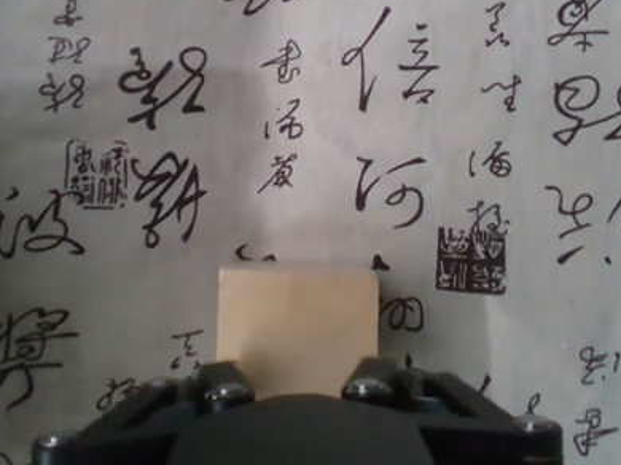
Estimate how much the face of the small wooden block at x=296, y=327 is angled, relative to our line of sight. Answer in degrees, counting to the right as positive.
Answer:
-1
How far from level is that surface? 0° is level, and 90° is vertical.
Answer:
2 degrees
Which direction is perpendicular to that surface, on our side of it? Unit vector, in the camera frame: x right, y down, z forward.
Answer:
(-0.01, 0.01, -1.00)
